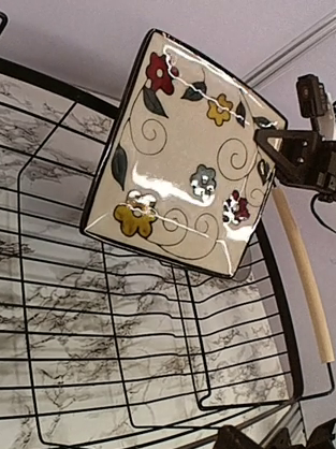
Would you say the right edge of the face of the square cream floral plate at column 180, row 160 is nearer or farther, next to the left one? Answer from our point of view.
Farther
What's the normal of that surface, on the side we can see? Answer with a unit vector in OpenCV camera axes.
x=0.54, y=0.18, z=-0.82
